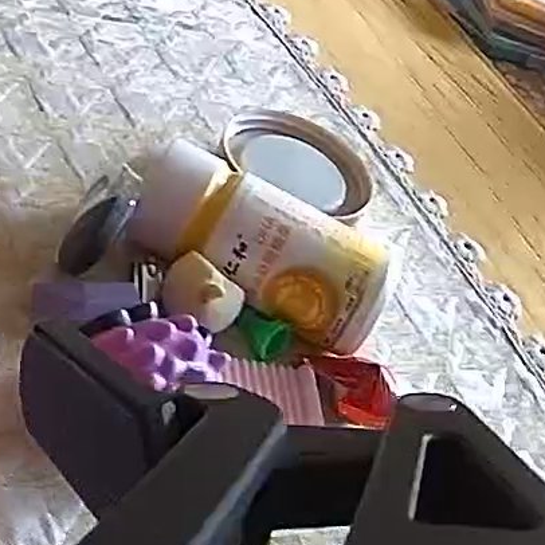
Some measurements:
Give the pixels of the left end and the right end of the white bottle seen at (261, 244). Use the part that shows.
(142, 171) and (378, 318)
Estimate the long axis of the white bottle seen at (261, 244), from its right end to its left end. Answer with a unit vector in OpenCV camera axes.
(-0.85, -0.52, -0.03)
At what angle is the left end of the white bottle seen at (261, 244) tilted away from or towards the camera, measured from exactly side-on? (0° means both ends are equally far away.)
0°
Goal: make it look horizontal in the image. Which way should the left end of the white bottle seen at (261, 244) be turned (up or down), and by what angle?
turn it down by 32°
